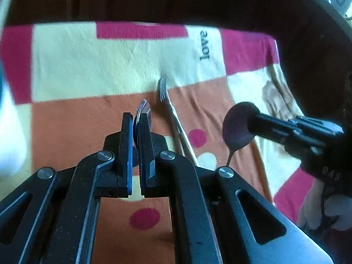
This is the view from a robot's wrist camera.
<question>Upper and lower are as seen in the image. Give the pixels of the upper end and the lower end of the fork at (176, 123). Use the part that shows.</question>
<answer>(156, 78) and (196, 167)</answer>
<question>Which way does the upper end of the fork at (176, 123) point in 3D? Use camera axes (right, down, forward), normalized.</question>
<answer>[-0.39, -0.89, 0.23]</answer>
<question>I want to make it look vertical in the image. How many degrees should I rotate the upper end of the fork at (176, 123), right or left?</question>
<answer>Turn it 24° right</answer>
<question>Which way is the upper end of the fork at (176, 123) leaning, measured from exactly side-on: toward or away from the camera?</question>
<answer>Away</answer>
